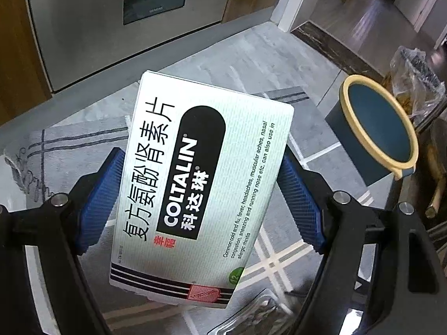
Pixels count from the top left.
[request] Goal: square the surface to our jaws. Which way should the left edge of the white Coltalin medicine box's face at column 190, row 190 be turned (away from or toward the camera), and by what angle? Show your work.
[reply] Normal (right, down, forward): x=0.10, y=0.25, z=-0.96
Line between the fingertips: x=0.99, y=-0.02, z=0.12
Result: Turn it toward the camera by 1°
